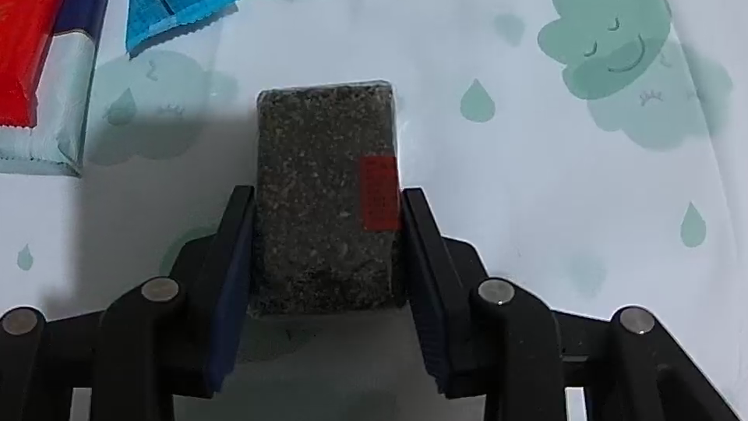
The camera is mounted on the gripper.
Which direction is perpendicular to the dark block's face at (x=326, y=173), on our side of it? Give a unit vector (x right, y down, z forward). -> x=0.02, y=-0.20, z=-0.98
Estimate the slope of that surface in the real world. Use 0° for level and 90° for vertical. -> 1°
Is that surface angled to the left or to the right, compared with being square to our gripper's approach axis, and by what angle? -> 7° left
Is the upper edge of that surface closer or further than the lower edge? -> further
